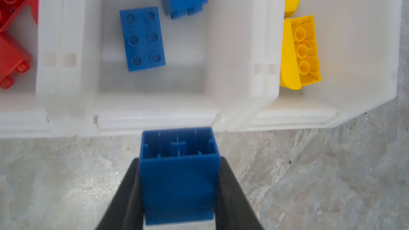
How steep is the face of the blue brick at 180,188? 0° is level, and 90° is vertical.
17°
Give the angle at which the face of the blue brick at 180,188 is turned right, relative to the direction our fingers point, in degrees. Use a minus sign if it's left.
3
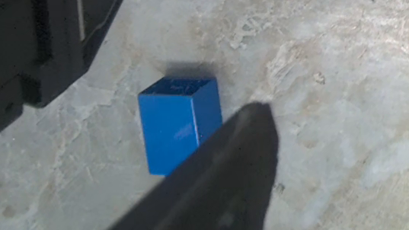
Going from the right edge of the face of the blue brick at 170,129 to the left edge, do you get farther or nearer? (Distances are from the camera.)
farther
